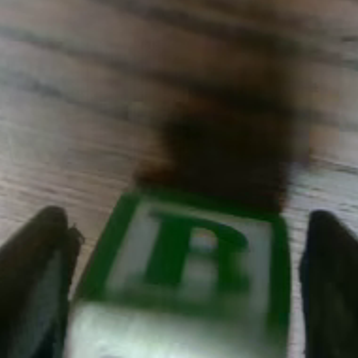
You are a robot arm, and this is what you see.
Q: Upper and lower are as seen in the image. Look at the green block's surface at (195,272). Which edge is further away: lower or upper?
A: The upper edge.
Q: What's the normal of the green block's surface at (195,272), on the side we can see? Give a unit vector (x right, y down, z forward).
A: x=0.07, y=-0.78, z=-0.62
